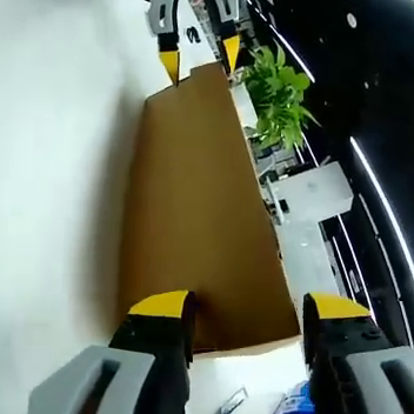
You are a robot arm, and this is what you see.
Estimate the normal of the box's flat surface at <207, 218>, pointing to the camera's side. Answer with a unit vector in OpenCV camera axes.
x=-0.50, y=-0.45, z=-0.74
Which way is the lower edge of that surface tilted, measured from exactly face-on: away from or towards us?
Towards
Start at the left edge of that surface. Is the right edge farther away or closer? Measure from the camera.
Closer
